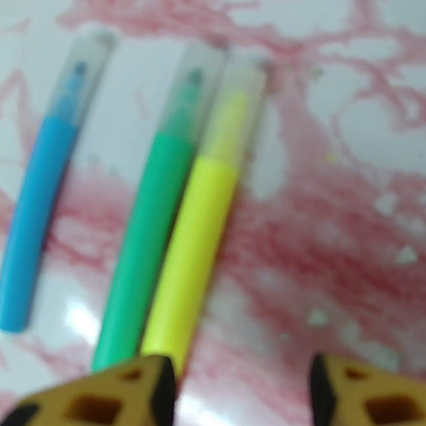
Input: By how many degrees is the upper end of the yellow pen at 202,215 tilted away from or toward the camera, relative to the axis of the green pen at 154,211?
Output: away by 1 deg
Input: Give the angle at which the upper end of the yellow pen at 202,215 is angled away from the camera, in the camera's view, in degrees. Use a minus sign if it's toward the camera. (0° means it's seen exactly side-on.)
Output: 1
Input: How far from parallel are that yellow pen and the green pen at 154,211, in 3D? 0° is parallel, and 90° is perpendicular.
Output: 1 deg
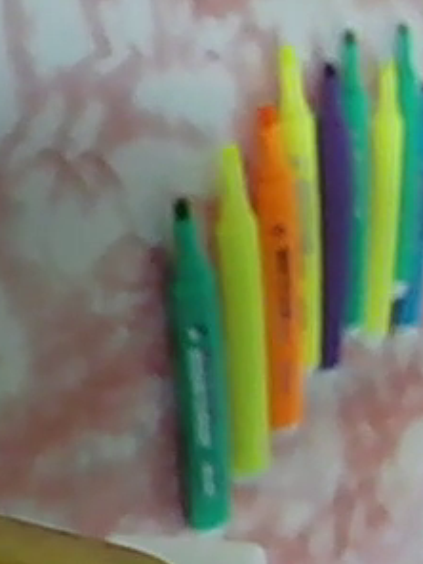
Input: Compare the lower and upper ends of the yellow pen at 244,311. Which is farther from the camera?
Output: lower
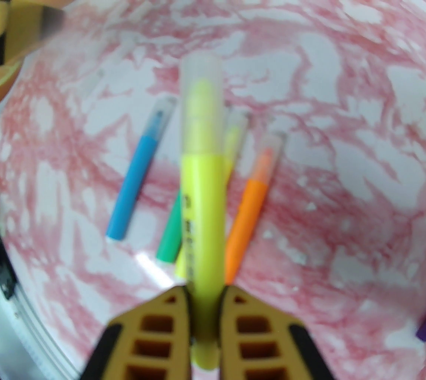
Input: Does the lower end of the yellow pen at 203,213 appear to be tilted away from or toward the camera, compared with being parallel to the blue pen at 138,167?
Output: away
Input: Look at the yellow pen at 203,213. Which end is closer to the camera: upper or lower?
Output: upper
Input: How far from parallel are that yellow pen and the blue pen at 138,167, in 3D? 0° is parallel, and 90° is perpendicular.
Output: 22 deg
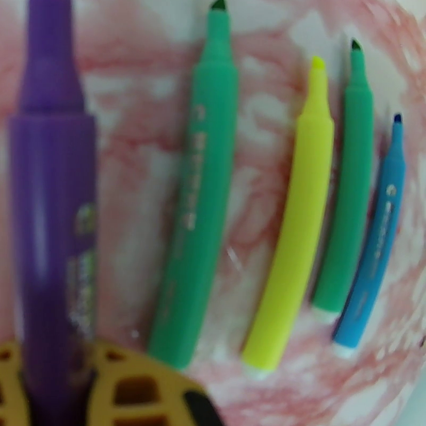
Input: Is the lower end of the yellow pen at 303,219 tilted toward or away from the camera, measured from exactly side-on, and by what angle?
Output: toward by 3 deg
